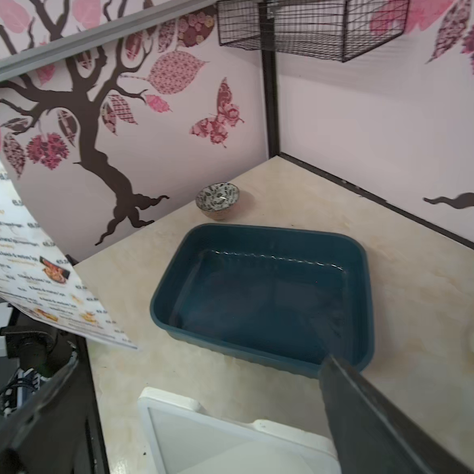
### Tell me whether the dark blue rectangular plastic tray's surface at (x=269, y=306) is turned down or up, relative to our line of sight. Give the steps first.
Normal (right, down, forward): x=-0.14, y=-0.70, z=-0.70
Result: Up.

